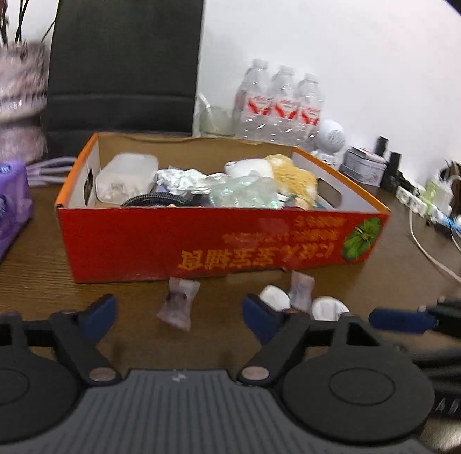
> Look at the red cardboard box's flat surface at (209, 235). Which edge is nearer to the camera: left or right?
Left
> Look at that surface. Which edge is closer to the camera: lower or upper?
Upper
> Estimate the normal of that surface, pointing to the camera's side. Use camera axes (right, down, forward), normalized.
x=0.31, y=0.57, z=-0.76
